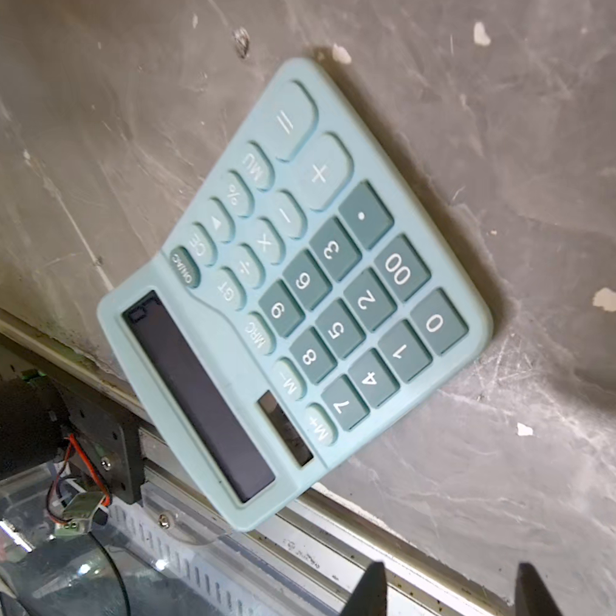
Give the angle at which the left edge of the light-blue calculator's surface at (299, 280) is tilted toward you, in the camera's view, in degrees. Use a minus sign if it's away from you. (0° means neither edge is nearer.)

-39

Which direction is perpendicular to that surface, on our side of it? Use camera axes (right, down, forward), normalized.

(-0.61, 0.08, -0.79)

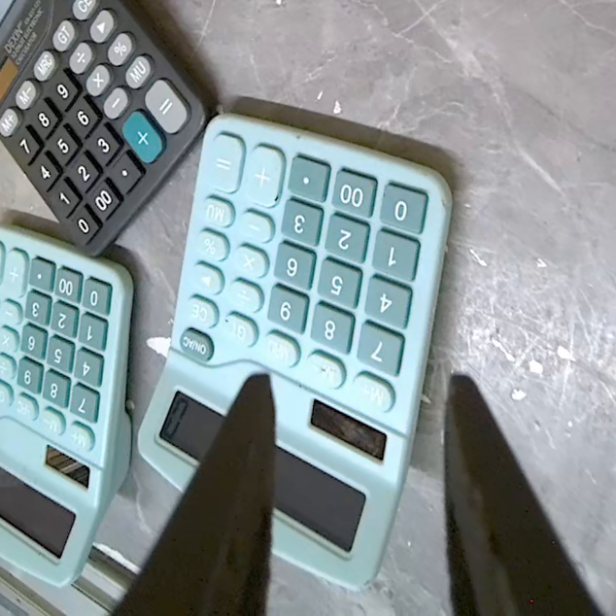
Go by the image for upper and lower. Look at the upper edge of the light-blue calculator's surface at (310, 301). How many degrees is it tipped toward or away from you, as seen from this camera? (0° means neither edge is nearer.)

Toward me by 14°

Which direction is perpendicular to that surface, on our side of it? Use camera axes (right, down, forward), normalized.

(-0.50, 0.22, -0.84)

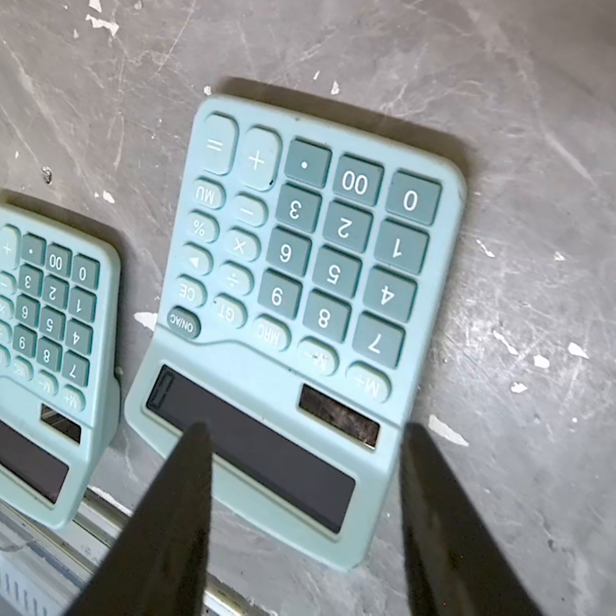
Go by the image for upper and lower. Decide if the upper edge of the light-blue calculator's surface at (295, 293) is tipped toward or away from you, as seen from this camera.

Toward me

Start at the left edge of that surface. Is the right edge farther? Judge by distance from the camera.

Nope

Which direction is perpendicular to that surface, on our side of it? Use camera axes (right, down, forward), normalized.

(-0.43, 0.25, -0.87)

